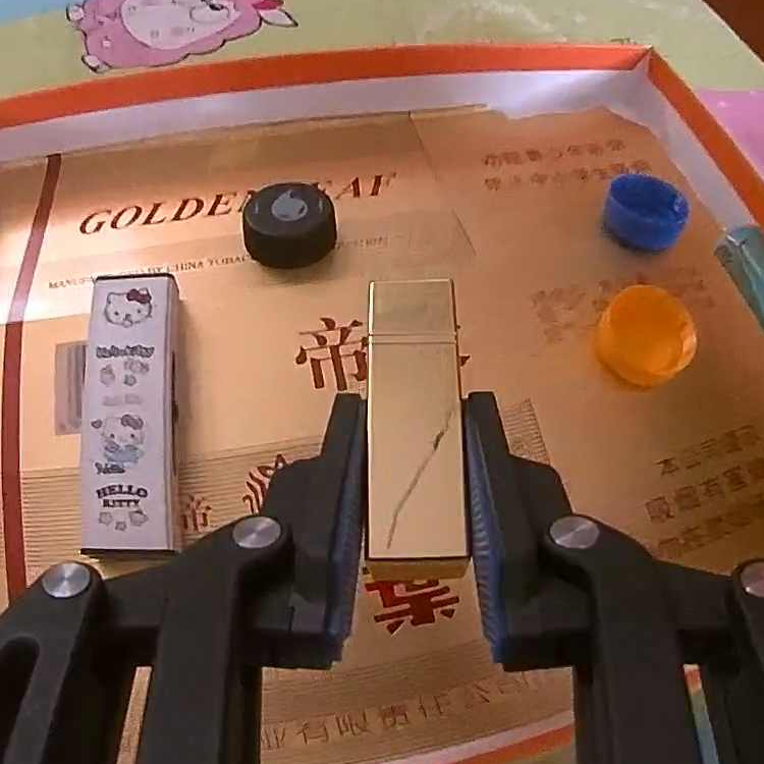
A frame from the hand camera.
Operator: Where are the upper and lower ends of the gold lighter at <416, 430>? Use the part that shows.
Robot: <411, 280> and <421, 579>
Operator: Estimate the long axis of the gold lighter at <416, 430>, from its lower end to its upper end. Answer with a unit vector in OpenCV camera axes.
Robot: [0.00, -0.88, 0.47]
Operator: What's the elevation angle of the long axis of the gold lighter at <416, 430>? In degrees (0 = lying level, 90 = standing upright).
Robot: 1°
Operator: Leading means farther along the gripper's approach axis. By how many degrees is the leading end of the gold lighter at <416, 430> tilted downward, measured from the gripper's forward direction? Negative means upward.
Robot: -34
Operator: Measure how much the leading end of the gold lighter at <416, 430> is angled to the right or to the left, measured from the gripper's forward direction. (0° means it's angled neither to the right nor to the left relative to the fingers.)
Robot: left by 2°
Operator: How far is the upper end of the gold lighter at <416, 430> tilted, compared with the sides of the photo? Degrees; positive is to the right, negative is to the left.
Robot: -2
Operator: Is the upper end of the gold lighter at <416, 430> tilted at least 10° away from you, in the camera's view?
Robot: yep
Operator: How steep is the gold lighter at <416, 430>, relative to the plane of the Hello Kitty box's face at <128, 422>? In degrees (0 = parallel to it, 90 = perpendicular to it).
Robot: 6°
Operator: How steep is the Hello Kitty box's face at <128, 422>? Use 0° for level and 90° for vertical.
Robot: 7°
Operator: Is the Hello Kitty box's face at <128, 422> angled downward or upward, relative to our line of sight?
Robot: up
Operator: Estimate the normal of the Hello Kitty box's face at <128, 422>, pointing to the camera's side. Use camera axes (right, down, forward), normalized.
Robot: [0.07, -0.38, -0.92]
